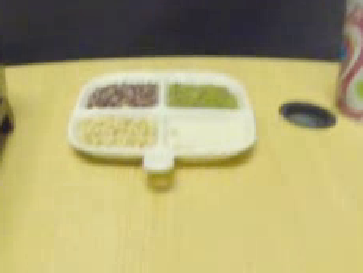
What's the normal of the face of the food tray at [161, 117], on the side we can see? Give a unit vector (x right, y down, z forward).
[-0.01, -0.84, -0.54]
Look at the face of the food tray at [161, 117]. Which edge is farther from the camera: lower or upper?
Upper
